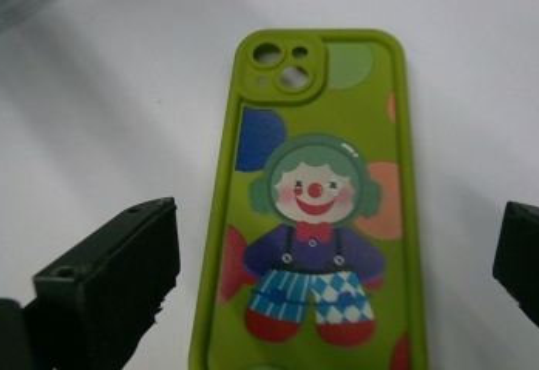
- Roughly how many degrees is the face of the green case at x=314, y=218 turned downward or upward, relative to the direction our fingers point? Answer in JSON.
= {"direction": "up", "degrees": 40}
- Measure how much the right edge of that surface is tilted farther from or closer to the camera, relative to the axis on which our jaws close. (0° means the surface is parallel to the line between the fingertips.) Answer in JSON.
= {"direction": "closer", "degrees": 4}
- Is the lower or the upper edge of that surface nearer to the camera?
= The lower edge
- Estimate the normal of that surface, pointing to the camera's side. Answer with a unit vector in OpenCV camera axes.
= (-0.15, -0.37, -0.91)
